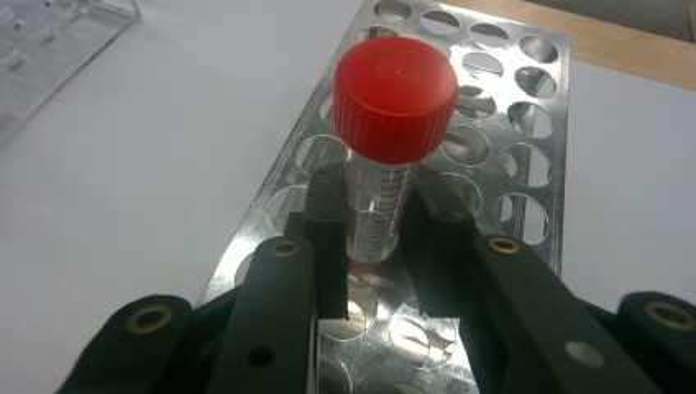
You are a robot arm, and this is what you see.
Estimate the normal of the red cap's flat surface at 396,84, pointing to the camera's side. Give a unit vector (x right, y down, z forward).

x=-0.01, y=-0.44, z=-0.90

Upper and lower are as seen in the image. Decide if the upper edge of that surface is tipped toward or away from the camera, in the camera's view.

Away

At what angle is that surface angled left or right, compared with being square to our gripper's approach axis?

Left by 2°

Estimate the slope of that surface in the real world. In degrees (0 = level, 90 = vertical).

5°

